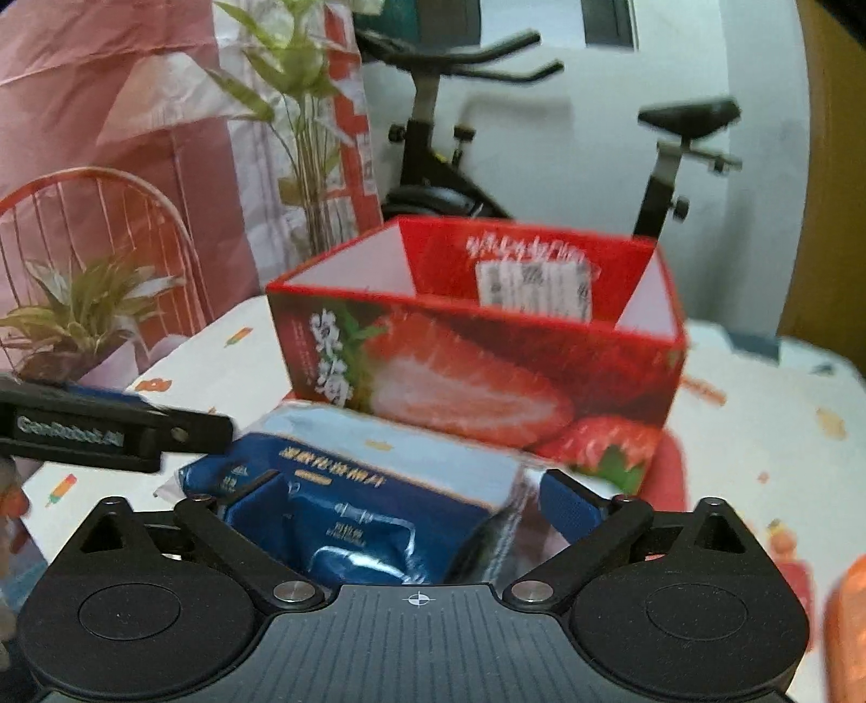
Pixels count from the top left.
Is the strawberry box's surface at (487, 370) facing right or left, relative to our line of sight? Left
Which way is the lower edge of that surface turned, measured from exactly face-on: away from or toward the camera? Away from the camera
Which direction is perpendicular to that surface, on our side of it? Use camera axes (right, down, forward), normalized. (-0.42, 0.48, -0.77)
